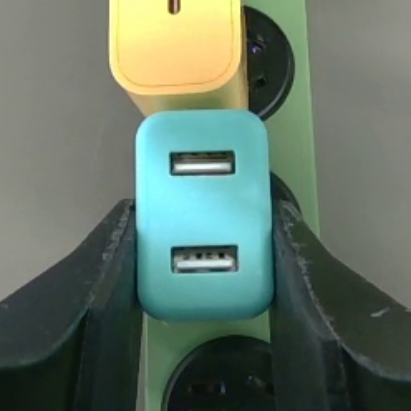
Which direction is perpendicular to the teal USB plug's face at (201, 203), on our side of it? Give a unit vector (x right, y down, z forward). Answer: (-0.01, -0.13, -0.99)
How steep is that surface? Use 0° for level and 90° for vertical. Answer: 7°.
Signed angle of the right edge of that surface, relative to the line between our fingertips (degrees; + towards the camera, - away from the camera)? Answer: 0
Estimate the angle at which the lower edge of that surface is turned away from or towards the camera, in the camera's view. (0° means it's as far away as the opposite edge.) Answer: Towards by 8°.
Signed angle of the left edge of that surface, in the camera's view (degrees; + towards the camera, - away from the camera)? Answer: -1
